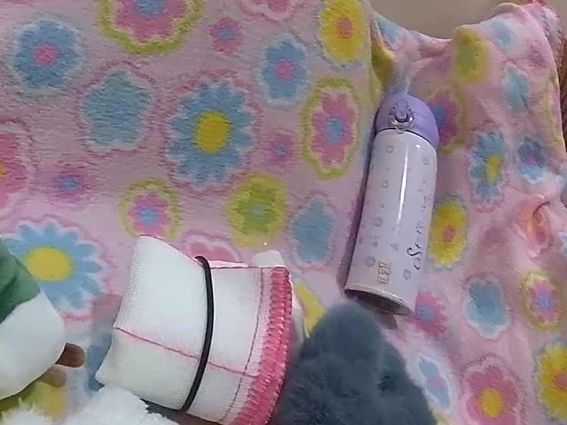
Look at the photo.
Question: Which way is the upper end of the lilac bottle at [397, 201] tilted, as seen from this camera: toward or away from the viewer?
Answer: Away

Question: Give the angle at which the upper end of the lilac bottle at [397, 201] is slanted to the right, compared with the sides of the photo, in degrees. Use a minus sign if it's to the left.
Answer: 6

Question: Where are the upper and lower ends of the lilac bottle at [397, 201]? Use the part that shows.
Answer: [402, 93] and [380, 309]

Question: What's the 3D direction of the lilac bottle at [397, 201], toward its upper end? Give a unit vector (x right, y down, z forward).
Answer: [0.21, -0.92, 0.34]

